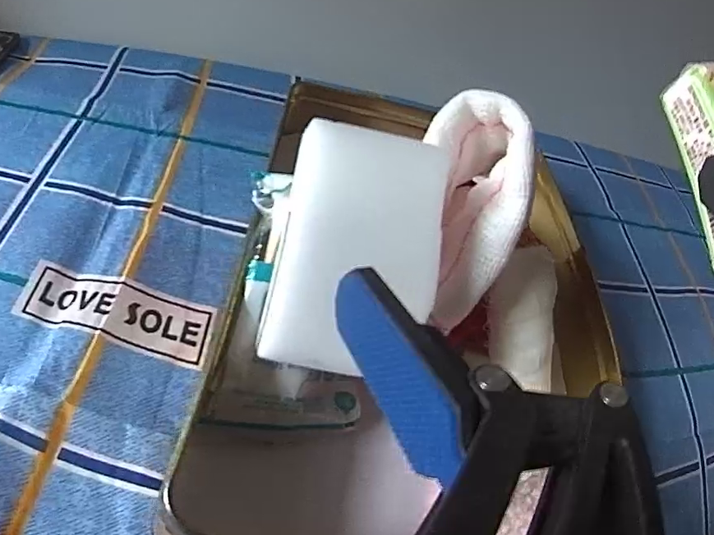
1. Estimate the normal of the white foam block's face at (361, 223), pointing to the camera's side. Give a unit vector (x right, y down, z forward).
x=0.26, y=-0.08, z=-0.96
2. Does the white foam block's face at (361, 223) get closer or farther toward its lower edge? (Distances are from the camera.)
Closer
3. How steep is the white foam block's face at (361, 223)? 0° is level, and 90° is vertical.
37 degrees
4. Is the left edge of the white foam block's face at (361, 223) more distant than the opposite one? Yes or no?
No
